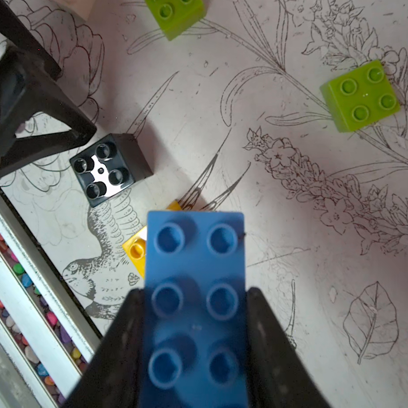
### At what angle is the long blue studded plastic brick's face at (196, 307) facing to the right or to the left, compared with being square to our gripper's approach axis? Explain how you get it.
Normal (right, down, forward): [0.07, -0.04, -1.00]
Fingers: [-0.02, -0.62, 0.78]
Result: 3° right

